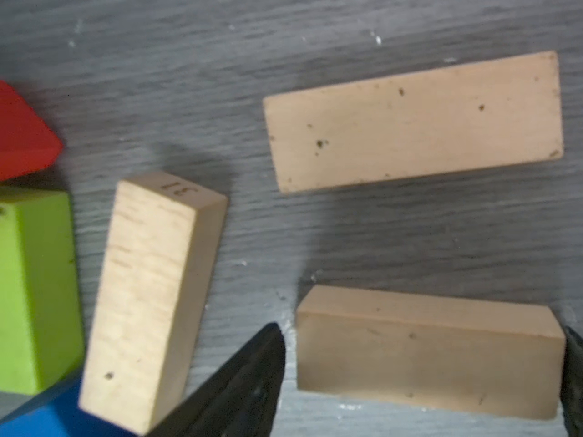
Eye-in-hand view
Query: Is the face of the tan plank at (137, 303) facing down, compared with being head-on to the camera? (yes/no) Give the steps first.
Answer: Normal (right, down, forward): [-0.42, 0.31, -0.85]
Result: yes
